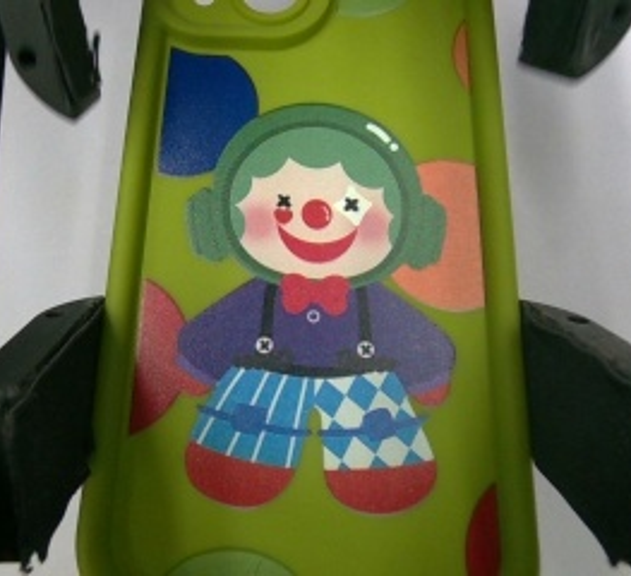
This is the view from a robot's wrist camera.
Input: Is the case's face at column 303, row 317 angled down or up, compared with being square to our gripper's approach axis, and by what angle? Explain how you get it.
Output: Normal (right, down, forward): x=0.08, y=-0.22, z=-0.97
Fingers: x=-0.12, y=-0.31, z=0.94
Result: Up by 31 deg
